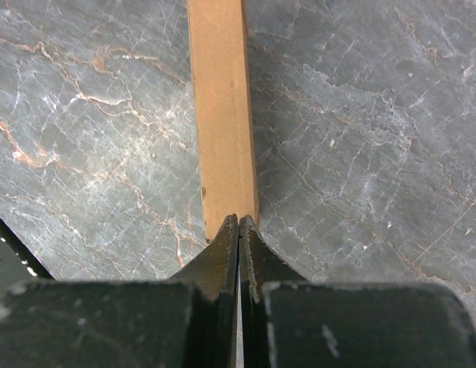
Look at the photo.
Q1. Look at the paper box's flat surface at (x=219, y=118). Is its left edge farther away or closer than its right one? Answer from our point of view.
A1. farther away

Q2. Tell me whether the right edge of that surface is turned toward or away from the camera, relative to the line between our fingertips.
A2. toward

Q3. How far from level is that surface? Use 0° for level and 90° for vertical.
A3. 9 degrees

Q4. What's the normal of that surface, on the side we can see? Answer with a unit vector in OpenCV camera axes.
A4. (-0.19, 0.04, -0.98)

